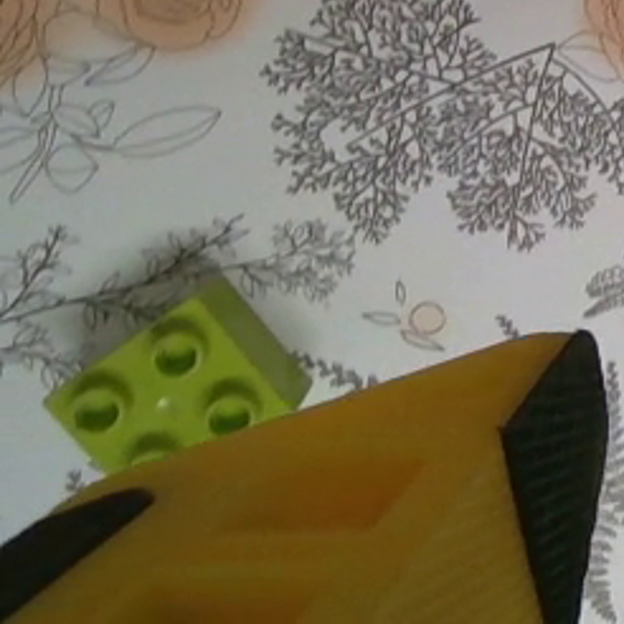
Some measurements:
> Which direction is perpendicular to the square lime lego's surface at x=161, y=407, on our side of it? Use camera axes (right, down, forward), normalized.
[-0.16, 0.19, -0.97]
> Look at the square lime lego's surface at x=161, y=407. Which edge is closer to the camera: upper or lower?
Upper
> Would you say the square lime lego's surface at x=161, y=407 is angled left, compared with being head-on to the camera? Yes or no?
Yes
